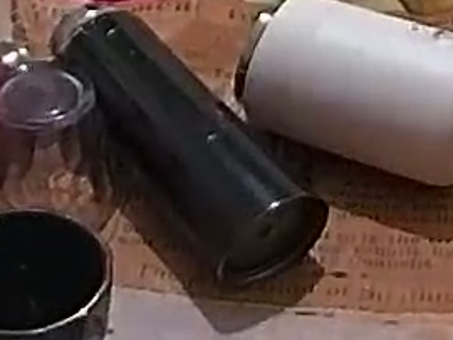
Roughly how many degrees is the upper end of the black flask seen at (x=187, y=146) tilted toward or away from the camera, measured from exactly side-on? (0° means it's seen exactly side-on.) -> Away by 36 deg
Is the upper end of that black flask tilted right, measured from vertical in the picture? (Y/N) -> N
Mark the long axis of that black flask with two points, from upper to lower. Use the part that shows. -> (x=87, y=16) and (x=289, y=272)
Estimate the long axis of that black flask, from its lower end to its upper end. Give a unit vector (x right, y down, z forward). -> [-0.51, -0.67, 0.54]
